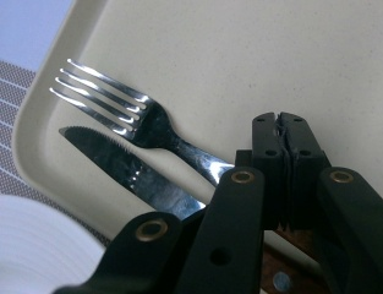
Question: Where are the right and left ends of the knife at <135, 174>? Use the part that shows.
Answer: <197, 216> and <64, 125>

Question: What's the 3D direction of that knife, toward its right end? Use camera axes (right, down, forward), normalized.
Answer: x=0.72, y=0.41, z=-0.56

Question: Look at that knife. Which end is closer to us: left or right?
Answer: the right end

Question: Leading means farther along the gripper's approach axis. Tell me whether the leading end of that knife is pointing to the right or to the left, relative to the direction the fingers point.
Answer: to the left

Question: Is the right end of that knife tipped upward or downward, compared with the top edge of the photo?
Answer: downward

